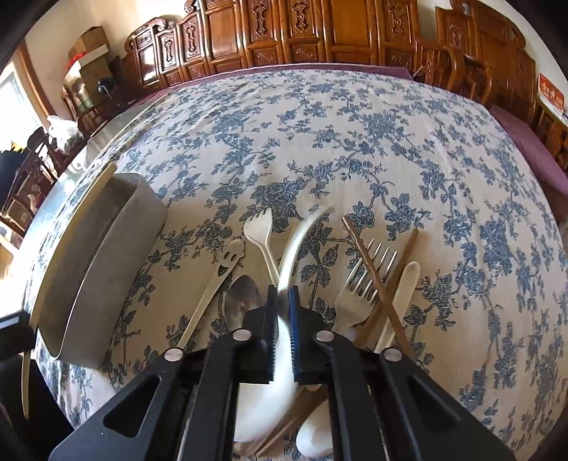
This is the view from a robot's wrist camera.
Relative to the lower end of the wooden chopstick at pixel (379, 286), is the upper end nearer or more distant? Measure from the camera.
more distant
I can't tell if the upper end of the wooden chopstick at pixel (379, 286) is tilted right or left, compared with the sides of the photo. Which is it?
left
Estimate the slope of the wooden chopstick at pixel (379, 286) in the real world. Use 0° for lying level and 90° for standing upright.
5°
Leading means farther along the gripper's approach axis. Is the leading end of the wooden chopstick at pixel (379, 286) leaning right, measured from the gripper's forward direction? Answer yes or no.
no
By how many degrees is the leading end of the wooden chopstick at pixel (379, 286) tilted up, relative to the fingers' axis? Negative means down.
37
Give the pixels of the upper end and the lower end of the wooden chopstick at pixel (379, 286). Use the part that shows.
(343, 215) and (409, 358)
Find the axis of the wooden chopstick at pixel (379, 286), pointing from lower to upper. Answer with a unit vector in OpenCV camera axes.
(-0.23, -0.74, 0.63)
